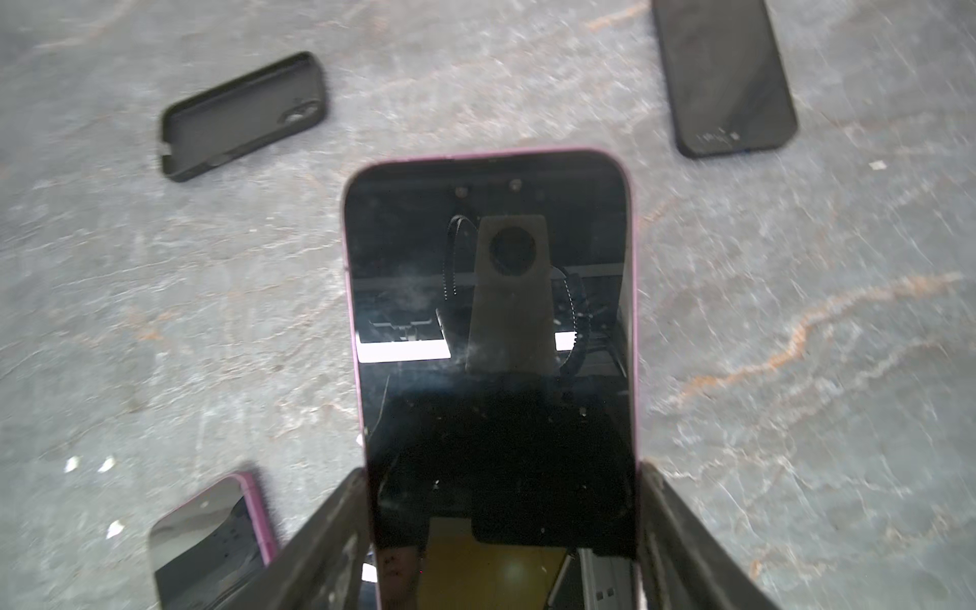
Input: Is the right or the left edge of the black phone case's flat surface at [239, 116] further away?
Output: the left edge
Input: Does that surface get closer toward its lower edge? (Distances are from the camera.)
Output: yes
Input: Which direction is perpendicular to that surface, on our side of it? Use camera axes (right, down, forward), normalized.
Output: x=-0.17, y=-0.22, z=-0.96
